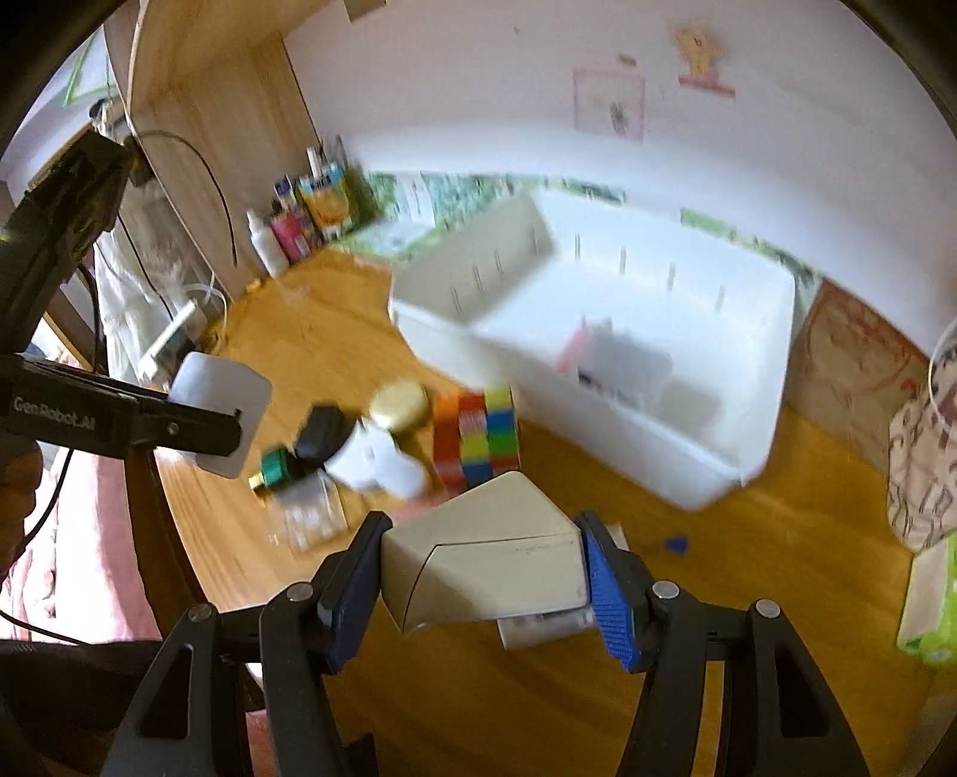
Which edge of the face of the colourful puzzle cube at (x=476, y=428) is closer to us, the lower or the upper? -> Lower
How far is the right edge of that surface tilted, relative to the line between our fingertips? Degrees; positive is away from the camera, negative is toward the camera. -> -10
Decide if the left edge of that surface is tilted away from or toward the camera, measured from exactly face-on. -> Away
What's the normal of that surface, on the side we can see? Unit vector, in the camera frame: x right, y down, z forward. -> [-0.18, -0.61, -0.77]
